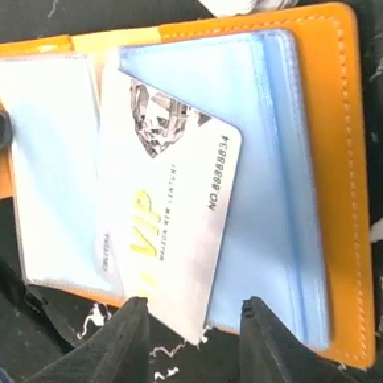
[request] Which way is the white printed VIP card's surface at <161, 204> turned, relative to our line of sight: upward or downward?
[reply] Down.
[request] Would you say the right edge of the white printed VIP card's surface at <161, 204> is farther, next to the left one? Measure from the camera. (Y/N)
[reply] N
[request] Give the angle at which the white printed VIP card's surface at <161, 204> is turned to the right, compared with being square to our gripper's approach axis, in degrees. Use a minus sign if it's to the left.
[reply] -39
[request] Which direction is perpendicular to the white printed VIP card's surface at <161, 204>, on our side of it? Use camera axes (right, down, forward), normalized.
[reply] (-0.61, 0.35, -0.71)
